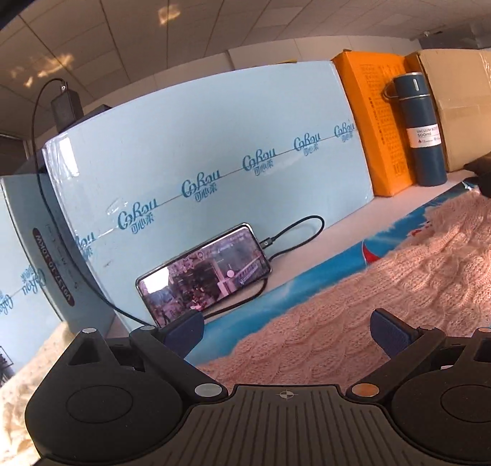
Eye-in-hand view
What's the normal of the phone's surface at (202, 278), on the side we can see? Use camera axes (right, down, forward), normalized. x=0.22, y=-0.18, z=-0.96
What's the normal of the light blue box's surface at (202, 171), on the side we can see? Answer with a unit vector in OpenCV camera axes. x=0.39, y=0.08, z=-0.92
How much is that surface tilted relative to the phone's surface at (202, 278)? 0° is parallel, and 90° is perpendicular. 18 degrees.
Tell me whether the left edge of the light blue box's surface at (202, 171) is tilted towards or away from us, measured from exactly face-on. Towards.
